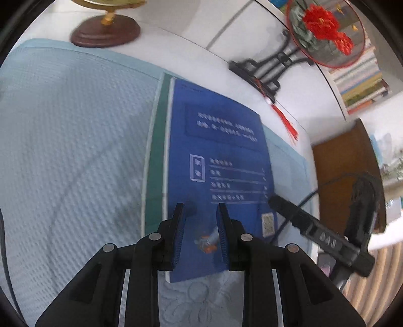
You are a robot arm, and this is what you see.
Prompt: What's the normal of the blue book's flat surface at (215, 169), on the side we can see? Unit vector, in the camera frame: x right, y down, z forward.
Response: [0.49, -0.32, -0.81]

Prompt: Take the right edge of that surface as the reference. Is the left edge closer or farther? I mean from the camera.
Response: Closer.

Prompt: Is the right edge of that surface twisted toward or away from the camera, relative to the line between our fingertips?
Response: Away.

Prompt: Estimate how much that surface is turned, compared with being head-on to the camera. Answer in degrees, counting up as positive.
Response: 20

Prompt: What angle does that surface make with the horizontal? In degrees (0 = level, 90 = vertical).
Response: 2 deg.

